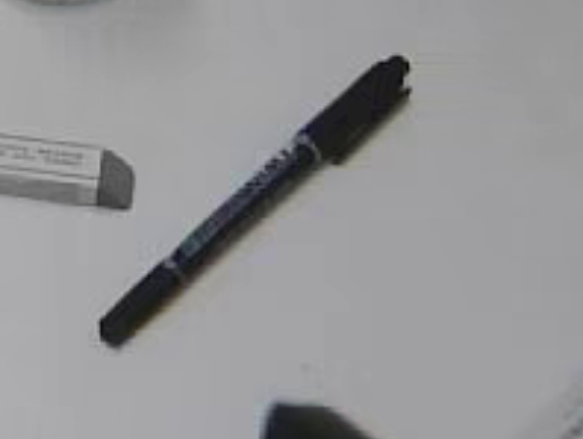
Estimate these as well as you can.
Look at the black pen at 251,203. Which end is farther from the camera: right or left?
right
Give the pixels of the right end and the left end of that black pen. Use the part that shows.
409,64 and 100,336
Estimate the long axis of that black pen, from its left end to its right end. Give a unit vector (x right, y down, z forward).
x=0.60, y=-0.57, z=0.55
